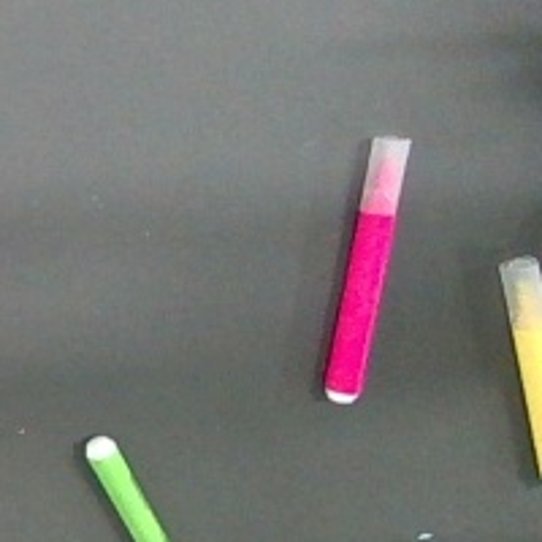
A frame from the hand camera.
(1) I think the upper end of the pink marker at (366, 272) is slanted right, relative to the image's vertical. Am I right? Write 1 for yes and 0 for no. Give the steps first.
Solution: Ends: upper (393, 137); lower (340, 402)
Result: 1
